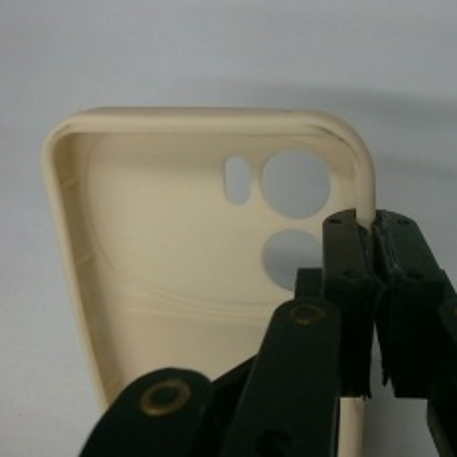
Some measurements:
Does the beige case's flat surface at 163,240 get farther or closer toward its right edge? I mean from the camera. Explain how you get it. Normal (right, down, forward): [-0.26, 0.37, -0.89]
Result: closer
